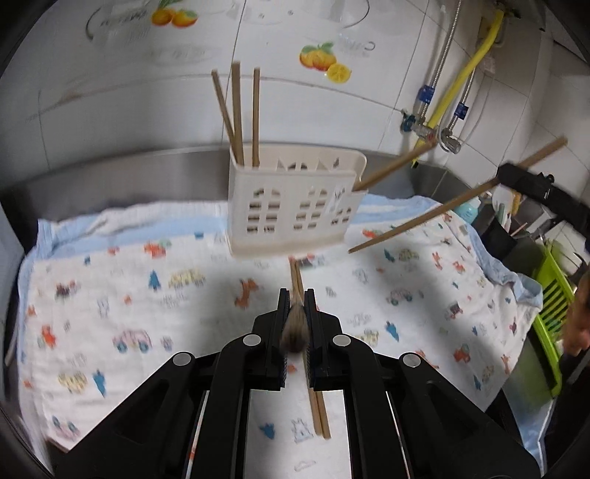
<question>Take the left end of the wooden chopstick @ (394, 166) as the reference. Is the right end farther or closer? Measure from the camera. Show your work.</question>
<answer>Ends: right (435, 141); left (353, 191)
Axis, left to right (right, down, forward): [0.53, -0.30, -0.80]
Result: Closer</answer>
